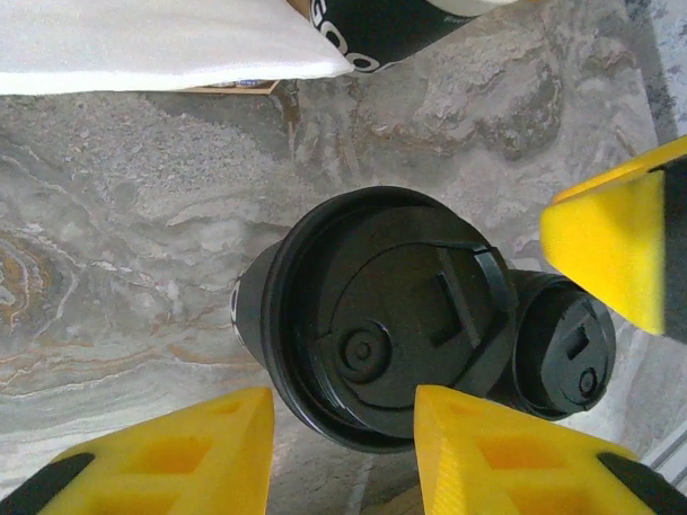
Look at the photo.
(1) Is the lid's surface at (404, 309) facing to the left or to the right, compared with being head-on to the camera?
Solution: To the right
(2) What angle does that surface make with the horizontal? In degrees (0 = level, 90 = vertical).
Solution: 2 degrees
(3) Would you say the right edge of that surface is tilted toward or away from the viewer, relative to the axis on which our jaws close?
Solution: Away from the viewer
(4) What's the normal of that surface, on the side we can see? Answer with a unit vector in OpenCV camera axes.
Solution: x=0.44, y=-0.03, z=-0.90
